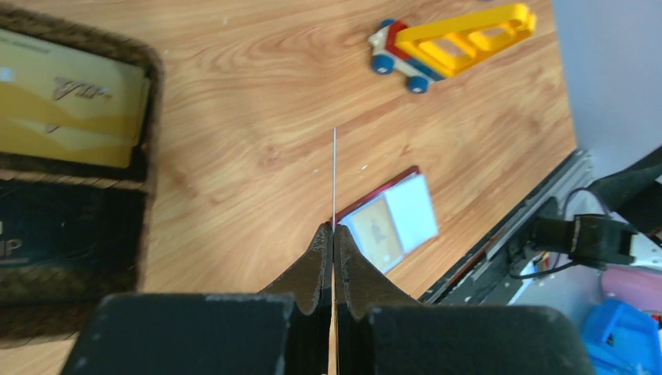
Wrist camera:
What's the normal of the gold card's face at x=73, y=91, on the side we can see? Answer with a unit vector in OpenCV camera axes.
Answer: x=0.54, y=0.03, z=-0.84
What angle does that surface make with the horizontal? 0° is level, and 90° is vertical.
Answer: 0°
